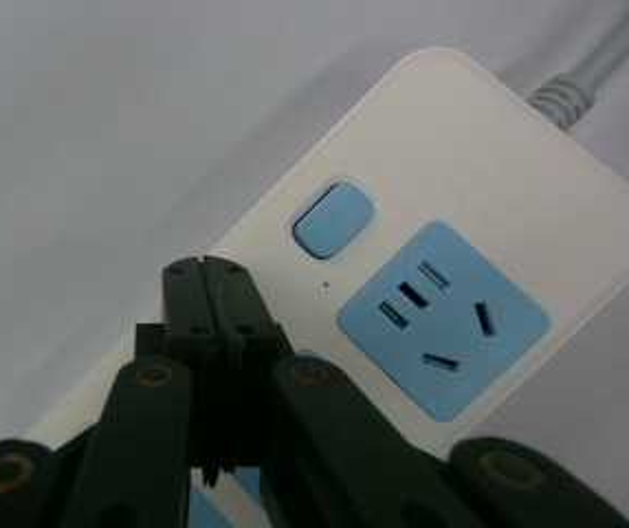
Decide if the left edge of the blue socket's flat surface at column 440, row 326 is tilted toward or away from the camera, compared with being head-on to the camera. Toward.
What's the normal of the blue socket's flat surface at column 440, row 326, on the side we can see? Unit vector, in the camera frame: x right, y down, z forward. [0.17, -0.07, -0.98]
